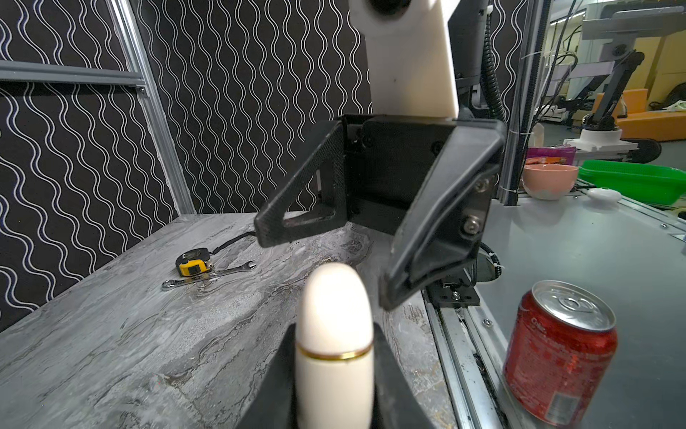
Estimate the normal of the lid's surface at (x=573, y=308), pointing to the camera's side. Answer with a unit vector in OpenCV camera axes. (-0.05, -0.88, -0.47)
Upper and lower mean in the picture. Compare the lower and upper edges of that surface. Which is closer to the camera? Lower
